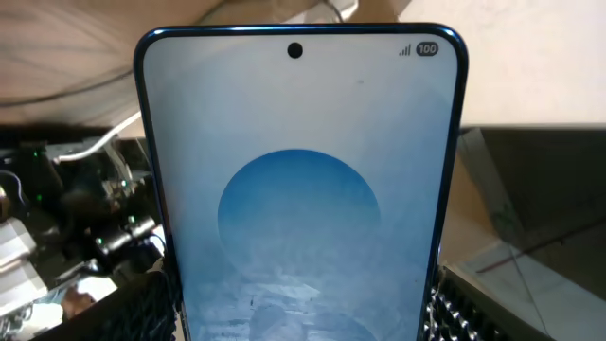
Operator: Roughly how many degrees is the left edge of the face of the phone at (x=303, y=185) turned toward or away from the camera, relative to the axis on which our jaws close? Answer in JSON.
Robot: {"direction": "away", "degrees": 1}
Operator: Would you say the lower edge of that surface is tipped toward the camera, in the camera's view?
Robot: no
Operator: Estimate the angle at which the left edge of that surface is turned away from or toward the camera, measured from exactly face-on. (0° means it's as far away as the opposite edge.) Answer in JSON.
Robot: {"direction": "away", "degrees": 2}
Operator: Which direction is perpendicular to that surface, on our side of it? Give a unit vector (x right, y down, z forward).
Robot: (-0.03, 0.34, -0.94)
